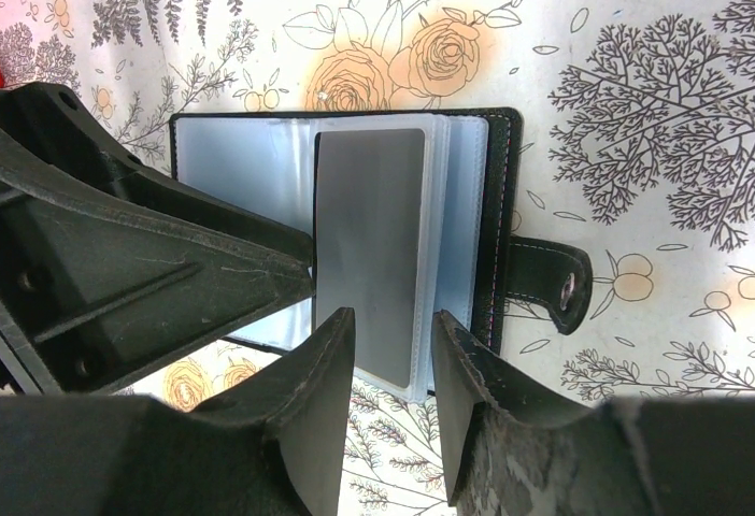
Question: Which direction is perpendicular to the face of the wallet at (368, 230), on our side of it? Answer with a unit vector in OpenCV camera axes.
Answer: x=-0.66, y=0.11, z=-0.75

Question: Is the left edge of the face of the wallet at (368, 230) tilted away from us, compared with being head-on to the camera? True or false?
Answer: true

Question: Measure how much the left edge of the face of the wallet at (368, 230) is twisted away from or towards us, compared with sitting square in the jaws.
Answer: away by 38 degrees

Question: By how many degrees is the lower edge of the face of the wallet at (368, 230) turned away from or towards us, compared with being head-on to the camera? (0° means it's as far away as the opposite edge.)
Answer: away by 5 degrees

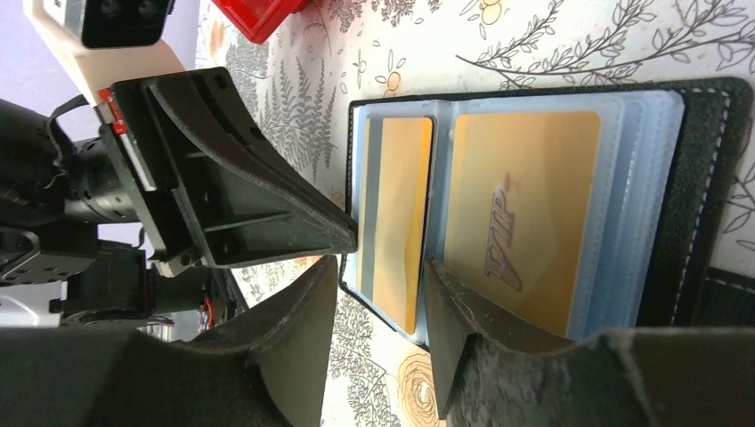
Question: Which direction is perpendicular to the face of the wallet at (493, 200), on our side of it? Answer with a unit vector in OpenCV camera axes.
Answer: x=-0.82, y=0.04, z=-0.57

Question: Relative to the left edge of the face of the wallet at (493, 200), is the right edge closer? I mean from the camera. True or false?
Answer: true

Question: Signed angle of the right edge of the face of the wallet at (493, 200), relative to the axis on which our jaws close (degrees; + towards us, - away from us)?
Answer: 54

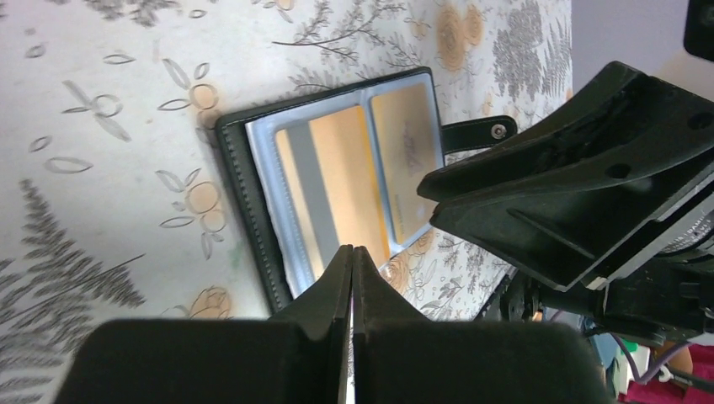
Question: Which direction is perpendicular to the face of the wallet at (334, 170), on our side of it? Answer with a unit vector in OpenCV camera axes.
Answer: x=0.76, y=0.03, z=-0.65

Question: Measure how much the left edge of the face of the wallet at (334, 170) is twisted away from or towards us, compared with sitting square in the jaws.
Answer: towards by 50 degrees

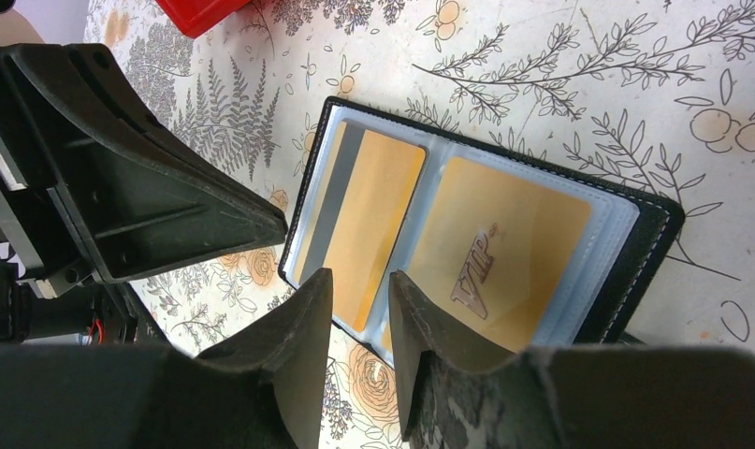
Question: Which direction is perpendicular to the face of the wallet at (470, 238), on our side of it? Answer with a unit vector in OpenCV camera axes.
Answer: x=-0.61, y=-0.05, z=-0.79

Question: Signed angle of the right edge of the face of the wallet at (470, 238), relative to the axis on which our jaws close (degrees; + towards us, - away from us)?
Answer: 39

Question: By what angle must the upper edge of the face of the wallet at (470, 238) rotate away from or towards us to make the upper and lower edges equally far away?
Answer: turn it towards us by 2 degrees

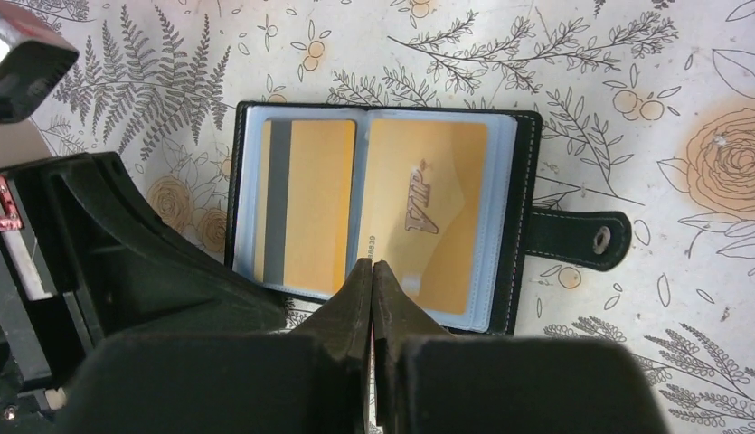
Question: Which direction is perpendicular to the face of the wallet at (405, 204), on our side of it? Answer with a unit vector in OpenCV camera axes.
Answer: x=-0.31, y=0.01, z=-0.95

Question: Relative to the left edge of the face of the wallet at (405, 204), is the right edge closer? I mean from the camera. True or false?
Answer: true

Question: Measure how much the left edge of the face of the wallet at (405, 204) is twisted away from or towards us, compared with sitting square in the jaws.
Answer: away by 18 degrees

